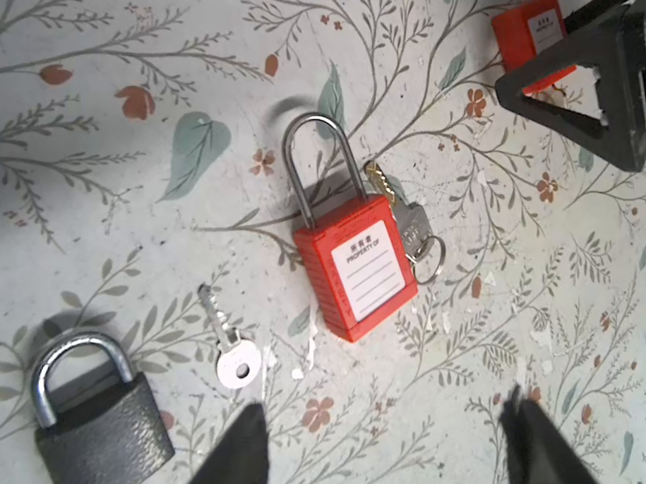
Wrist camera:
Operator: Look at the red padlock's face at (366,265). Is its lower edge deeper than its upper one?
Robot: yes
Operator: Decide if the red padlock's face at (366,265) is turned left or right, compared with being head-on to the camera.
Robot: right
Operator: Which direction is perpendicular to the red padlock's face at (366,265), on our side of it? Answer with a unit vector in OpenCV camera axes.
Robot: [0.46, 0.09, -0.88]
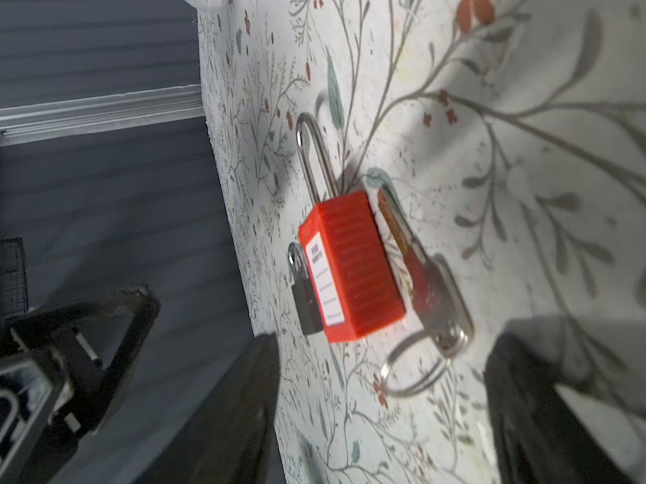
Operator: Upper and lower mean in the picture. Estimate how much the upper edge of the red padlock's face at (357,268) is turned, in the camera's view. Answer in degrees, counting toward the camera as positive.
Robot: -8
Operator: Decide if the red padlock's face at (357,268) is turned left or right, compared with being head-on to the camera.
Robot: right
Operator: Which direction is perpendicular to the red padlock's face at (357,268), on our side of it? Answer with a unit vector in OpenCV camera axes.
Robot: [0.11, -0.19, -0.98]
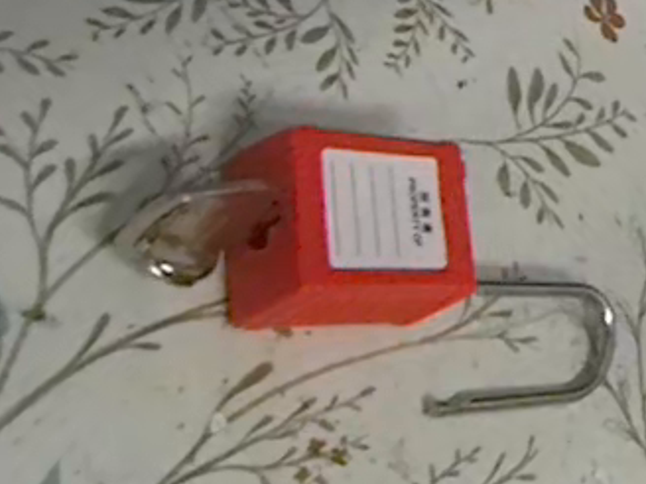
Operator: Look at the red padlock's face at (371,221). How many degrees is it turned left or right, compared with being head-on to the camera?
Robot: 42 deg right
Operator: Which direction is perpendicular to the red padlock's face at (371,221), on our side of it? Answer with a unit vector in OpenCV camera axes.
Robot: [0.62, -0.31, -0.72]
